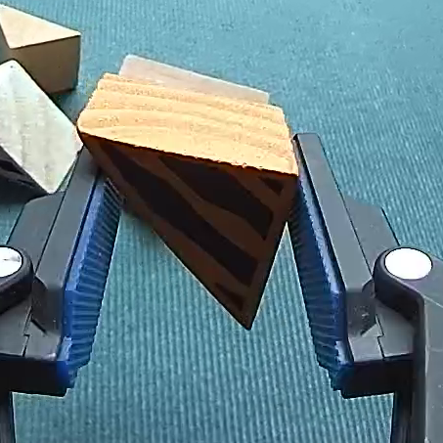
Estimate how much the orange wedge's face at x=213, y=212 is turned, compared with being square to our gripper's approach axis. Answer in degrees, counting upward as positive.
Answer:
-6
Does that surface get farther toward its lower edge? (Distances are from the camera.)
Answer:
Yes
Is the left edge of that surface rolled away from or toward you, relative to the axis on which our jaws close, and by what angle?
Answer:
Away by 8°
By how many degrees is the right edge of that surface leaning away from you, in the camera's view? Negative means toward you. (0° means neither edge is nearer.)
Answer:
-8
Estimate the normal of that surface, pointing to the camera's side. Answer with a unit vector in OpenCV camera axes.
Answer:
(-0.09, 0.68, -0.73)
